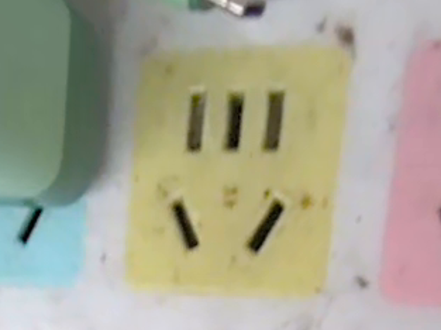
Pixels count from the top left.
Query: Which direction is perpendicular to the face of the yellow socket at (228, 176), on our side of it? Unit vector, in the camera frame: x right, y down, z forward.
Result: [-0.33, -0.21, -0.92]
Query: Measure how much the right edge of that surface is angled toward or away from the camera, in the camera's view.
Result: 19 deg toward.
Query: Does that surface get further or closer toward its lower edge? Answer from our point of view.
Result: Closer.
